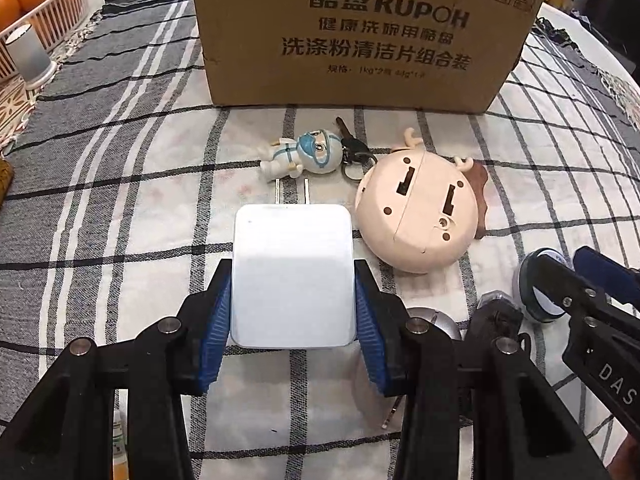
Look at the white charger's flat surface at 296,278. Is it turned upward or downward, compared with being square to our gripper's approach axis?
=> up
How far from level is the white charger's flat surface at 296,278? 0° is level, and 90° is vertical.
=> 9 degrees
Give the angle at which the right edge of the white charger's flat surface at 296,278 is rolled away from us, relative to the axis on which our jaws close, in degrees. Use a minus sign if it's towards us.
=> 1
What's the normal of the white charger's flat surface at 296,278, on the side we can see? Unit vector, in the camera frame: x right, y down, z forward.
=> (0.12, -0.23, -0.97)
